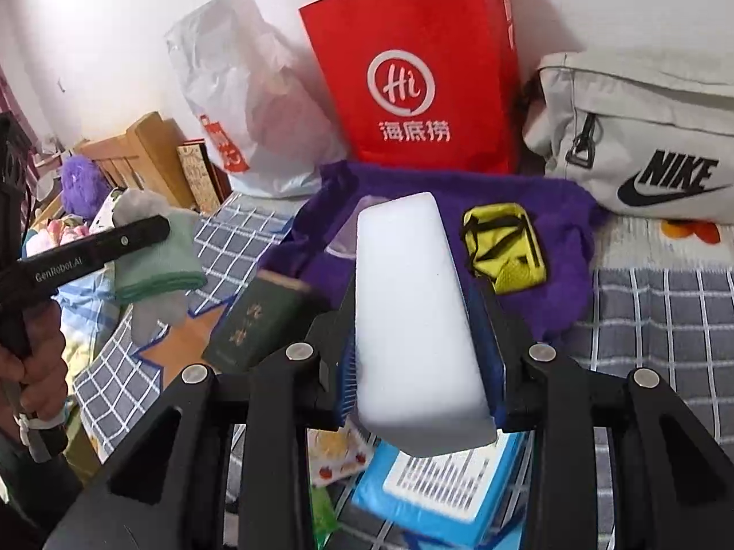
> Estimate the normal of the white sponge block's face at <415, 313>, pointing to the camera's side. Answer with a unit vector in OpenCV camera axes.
(-0.31, -0.63, -0.72)
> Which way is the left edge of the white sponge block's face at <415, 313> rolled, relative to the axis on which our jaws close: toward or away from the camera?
away
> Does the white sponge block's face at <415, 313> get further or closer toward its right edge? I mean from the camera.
closer
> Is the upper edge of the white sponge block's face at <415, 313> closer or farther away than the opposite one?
farther away
